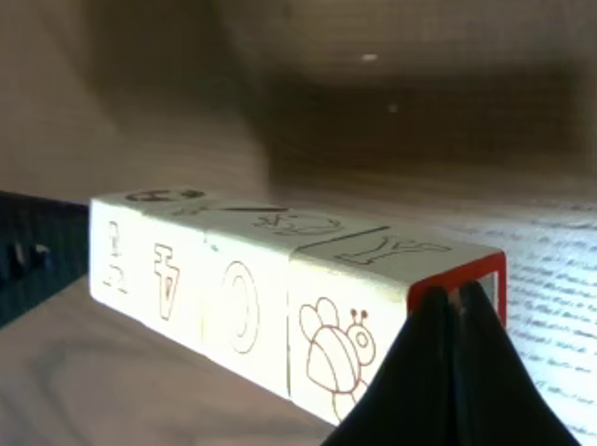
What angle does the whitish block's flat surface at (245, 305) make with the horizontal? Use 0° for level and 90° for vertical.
6 degrees
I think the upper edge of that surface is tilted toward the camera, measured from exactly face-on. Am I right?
yep
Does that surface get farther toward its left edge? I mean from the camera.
yep
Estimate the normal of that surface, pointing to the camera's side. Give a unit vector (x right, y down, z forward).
[-0.75, 0.17, -0.65]
